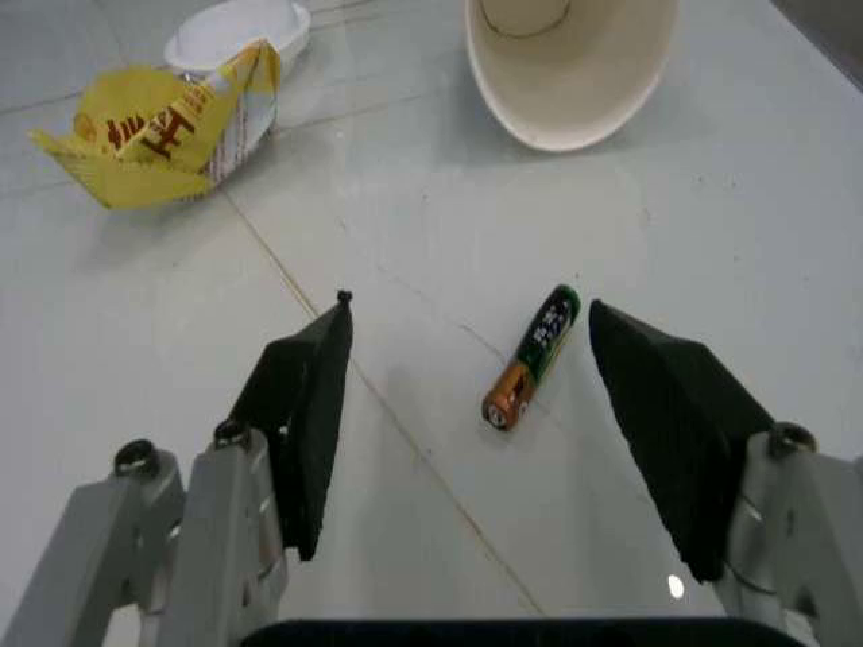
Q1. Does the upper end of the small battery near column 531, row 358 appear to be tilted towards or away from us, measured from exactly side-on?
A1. away

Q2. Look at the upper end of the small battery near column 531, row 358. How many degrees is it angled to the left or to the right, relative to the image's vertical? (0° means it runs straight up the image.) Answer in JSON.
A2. {"direction": "right", "degrees": 29}

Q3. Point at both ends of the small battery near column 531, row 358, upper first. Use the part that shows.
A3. column 571, row 288 and column 493, row 427

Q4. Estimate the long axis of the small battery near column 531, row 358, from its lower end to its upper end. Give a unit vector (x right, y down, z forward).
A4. x=0.61, y=-0.64, z=0.47

